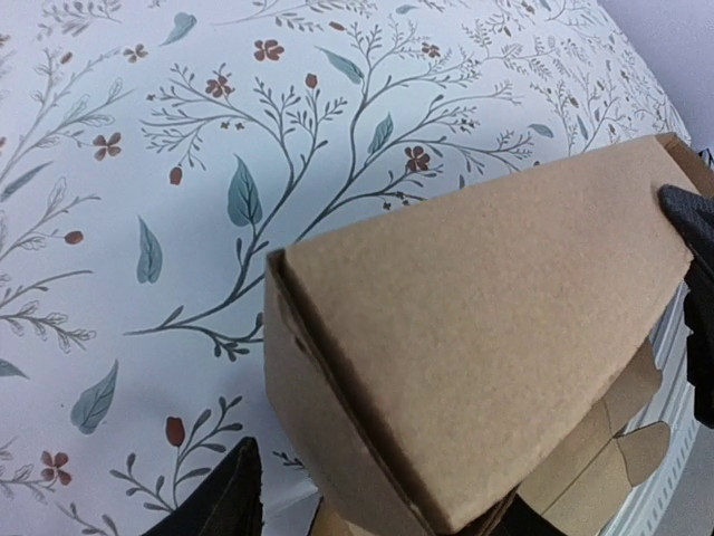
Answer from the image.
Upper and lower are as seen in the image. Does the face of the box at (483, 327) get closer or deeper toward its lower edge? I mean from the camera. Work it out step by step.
Normal (right, down, forward): (0.22, -0.49, -0.84)
Result: closer
